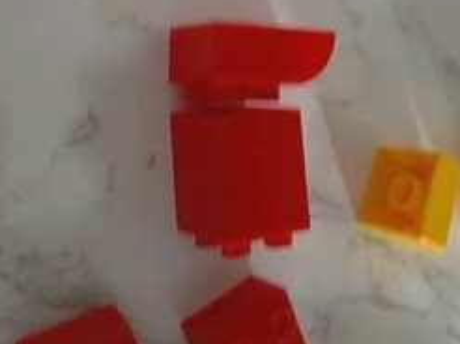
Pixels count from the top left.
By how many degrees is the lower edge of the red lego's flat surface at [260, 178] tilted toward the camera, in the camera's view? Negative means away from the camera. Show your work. Normal (right, down, forward): (0.54, 0.10, -0.84)
Result: -7
